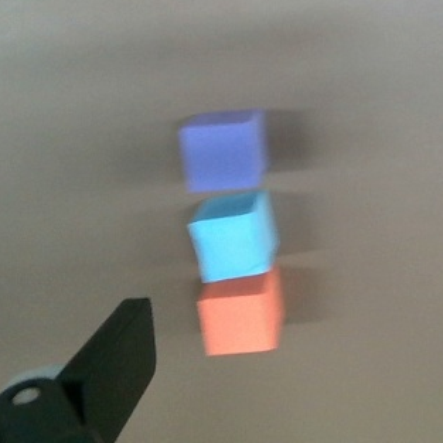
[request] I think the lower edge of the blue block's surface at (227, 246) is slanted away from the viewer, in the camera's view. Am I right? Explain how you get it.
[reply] Normal (right, down, forward): x=-0.20, y=0.39, z=-0.90
Result: Yep.
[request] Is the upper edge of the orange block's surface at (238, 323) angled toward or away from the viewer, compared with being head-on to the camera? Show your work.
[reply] Normal (right, down, forward): x=-0.22, y=0.37, z=-0.90
Result: Toward the viewer.
